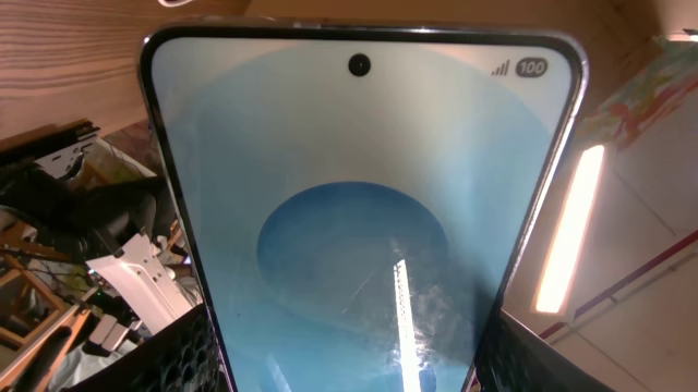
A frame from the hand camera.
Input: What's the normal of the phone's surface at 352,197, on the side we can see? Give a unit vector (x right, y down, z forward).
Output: [-0.04, 0.49, -0.87]
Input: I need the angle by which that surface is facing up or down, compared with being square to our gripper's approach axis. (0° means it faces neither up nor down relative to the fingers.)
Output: down by 4 degrees
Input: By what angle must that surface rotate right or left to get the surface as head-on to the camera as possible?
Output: turn it right by 2 degrees
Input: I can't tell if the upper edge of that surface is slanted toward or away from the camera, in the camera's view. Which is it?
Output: toward
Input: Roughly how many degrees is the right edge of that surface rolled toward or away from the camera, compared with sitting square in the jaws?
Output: toward by 2 degrees
